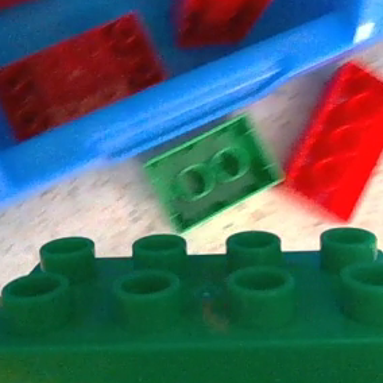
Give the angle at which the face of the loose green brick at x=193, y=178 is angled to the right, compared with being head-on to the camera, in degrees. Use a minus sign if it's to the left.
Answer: 7
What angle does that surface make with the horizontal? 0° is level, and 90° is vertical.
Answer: 2°
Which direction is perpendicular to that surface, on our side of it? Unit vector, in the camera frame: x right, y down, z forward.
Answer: x=0.13, y=-0.06, z=-0.99
